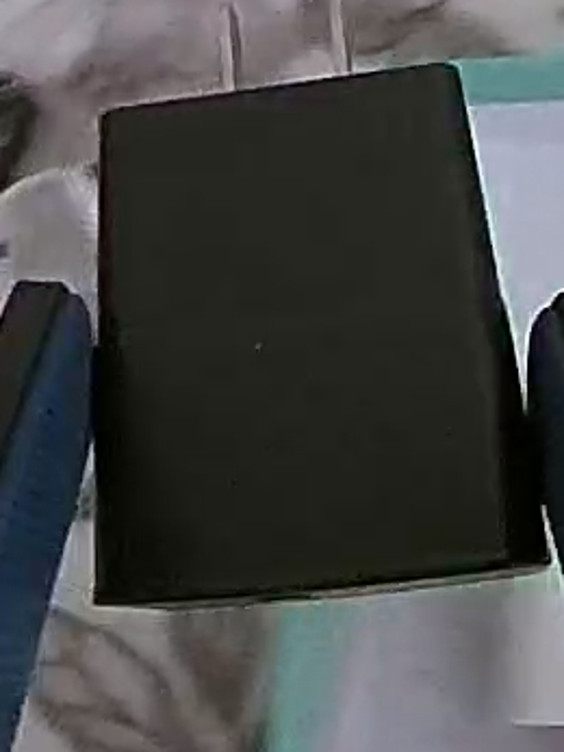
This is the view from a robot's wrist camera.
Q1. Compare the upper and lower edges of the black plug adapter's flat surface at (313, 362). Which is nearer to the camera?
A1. lower

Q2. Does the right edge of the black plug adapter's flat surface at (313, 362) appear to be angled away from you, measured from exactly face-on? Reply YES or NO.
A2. NO

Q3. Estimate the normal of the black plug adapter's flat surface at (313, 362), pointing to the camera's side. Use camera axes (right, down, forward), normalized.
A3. (-0.22, -0.22, -0.95)

